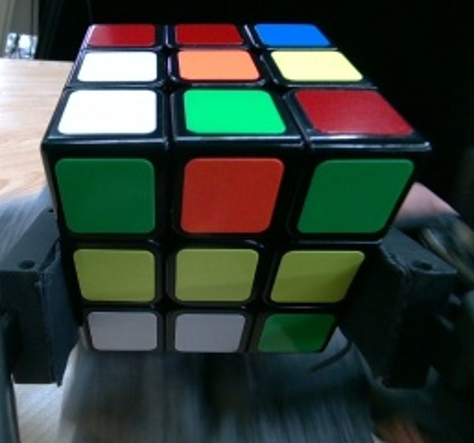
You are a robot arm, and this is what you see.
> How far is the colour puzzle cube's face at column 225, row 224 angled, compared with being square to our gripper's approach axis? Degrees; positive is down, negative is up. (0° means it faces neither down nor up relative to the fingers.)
21
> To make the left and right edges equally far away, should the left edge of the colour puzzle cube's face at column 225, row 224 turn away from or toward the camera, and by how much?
Turn it away from the camera by 7°
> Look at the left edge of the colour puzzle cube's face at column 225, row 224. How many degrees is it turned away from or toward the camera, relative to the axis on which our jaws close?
Away by 1°
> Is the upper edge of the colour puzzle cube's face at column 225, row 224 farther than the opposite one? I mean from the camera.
No
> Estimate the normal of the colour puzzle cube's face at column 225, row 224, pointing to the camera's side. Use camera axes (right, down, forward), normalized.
(0.12, 0.63, -0.77)
